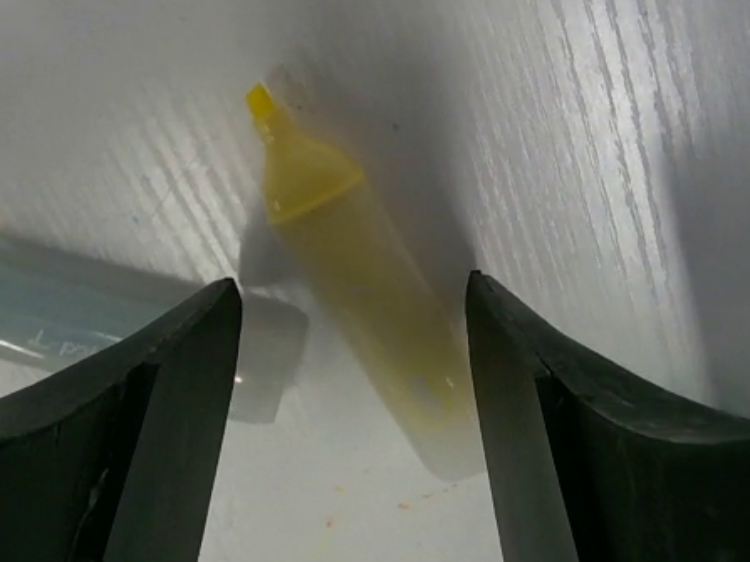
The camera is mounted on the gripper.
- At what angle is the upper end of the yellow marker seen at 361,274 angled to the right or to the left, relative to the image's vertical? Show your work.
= Ends: upper 255,86; lower 474,471
Result: to the left by 30 deg
